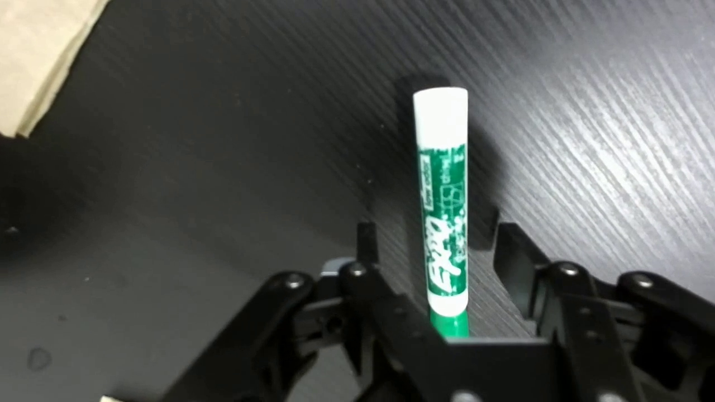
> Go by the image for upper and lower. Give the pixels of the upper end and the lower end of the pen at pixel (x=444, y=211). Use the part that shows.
(x=440, y=87) and (x=448, y=337)
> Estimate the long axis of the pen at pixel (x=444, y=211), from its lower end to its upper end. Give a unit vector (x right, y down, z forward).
(-0.12, -0.90, -0.42)
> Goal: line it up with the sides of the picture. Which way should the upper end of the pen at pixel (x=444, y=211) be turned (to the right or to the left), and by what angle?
turn it 2 degrees to the right
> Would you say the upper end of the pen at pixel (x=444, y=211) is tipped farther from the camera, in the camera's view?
no
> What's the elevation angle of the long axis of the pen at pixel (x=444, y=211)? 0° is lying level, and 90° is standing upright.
1 degree
